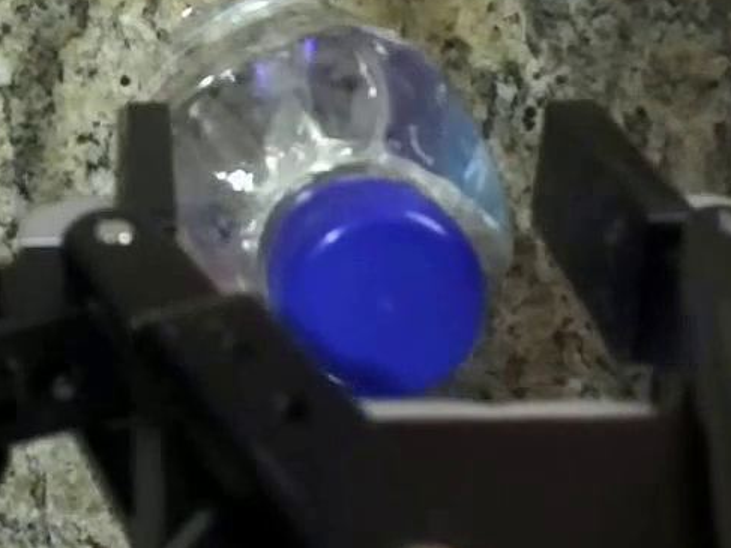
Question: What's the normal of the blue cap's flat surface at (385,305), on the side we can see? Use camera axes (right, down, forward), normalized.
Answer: [0.23, 0.25, -0.94]

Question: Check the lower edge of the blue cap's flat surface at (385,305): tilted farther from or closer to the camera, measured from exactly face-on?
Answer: farther from the camera

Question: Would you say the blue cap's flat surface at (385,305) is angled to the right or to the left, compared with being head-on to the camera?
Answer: to the right

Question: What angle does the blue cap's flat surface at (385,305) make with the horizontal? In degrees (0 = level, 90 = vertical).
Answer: 3°

